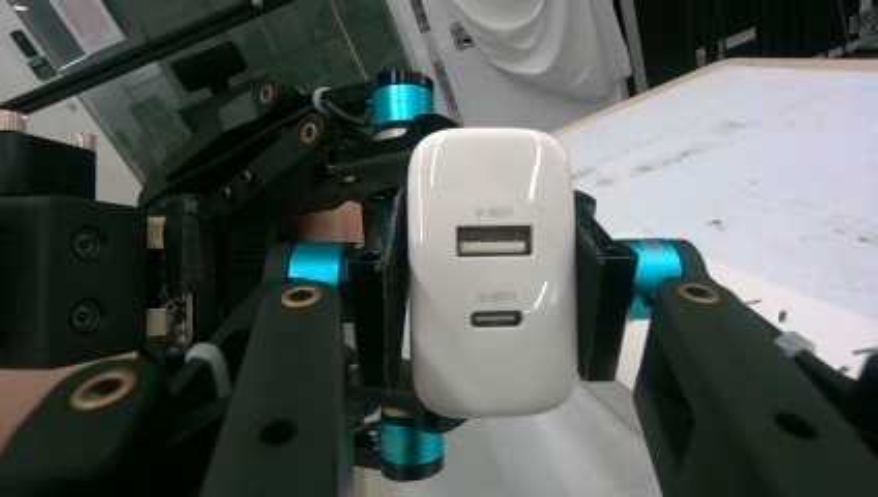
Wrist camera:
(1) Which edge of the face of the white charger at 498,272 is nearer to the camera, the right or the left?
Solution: left
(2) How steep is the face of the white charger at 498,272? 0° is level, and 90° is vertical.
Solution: 64 degrees
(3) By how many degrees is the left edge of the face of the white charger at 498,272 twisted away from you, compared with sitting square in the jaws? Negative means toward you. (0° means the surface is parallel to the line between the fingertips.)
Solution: -7
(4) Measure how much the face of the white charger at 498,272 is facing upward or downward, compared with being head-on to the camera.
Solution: 1 degree up
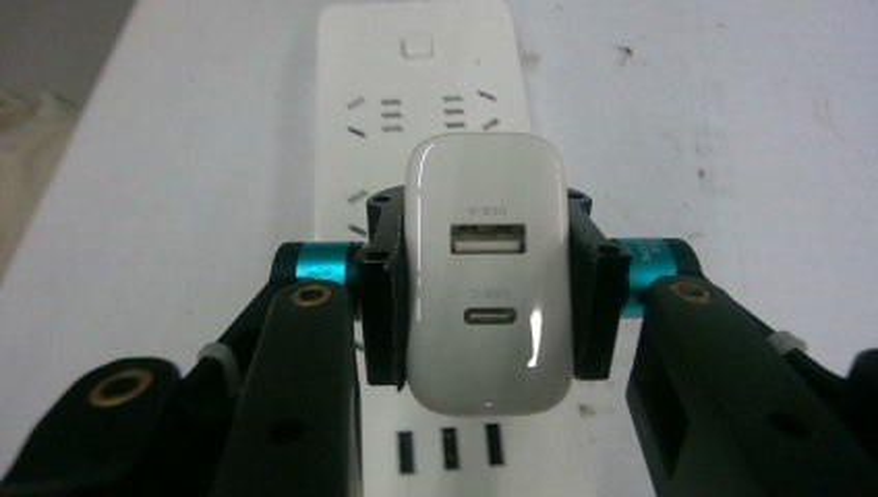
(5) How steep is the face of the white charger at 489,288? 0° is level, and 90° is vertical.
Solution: 16 degrees
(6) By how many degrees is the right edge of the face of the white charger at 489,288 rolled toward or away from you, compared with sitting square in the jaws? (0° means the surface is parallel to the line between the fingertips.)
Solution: 1 degree toward
